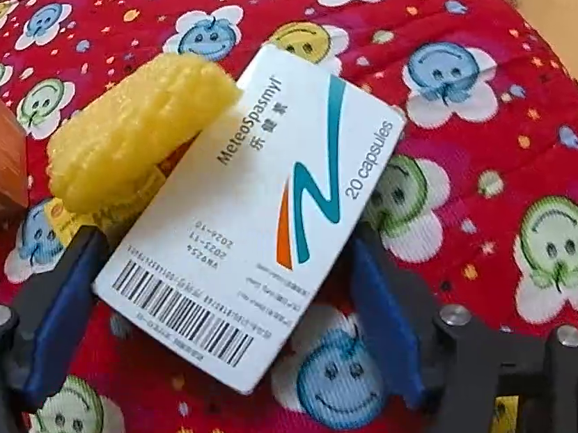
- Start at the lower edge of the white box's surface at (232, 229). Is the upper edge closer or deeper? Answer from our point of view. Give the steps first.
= Normal (right, down, forward): (0.05, -0.22, -0.97)
Result: deeper
